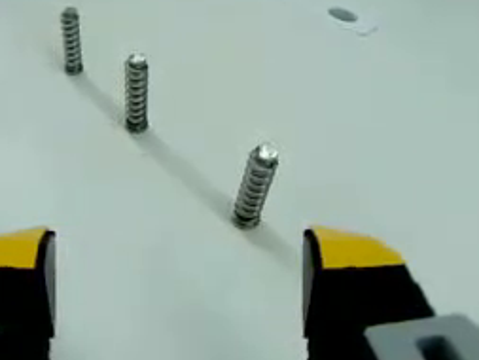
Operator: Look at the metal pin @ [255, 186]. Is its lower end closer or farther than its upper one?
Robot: Farther.
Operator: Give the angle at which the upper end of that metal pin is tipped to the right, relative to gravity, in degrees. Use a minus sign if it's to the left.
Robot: 1
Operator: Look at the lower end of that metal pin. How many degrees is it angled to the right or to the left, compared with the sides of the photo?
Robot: 18 deg left.
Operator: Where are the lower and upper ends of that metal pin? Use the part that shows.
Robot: [241, 227] and [268, 144]
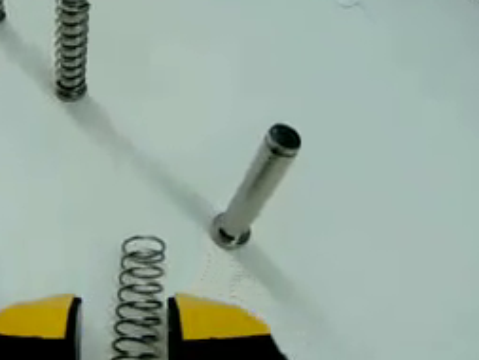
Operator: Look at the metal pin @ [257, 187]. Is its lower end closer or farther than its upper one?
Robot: Farther.
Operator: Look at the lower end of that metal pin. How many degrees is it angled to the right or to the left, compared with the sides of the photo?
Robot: 31 deg left.
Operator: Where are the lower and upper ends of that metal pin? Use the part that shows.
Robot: [220, 245] and [291, 127]
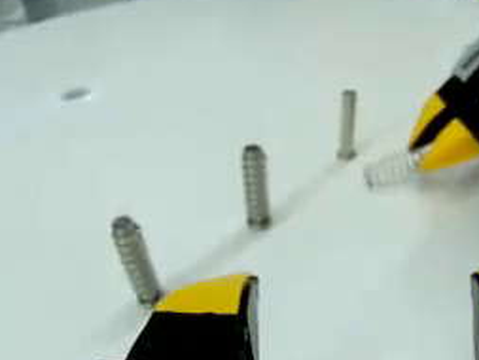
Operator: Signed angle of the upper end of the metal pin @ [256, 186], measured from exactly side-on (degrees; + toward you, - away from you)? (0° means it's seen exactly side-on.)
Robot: 37
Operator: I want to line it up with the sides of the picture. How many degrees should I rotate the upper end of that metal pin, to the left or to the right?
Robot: Turn it 5 deg right.
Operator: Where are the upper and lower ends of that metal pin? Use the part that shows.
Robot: [253, 144] and [259, 228]
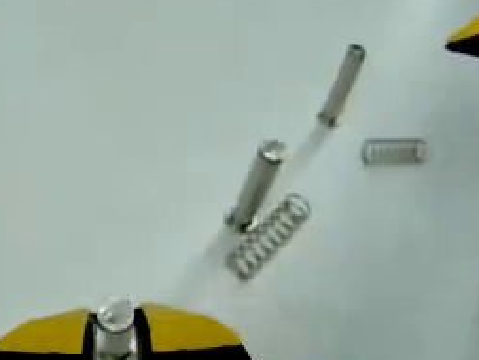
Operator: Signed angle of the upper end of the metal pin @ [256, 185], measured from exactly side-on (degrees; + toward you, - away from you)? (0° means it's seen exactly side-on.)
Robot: 52
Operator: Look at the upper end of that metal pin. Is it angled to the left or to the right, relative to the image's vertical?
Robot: Right.
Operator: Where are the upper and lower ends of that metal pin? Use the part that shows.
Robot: [276, 140] and [235, 230]
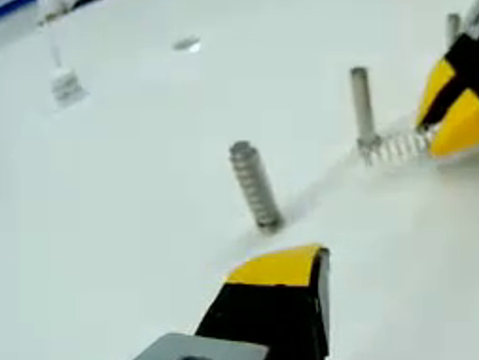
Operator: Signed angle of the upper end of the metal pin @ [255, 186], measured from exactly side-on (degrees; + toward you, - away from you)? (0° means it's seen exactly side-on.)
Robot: 40
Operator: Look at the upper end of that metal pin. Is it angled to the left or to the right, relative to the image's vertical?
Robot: Left.
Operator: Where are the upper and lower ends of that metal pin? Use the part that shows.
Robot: [239, 141] and [273, 230]
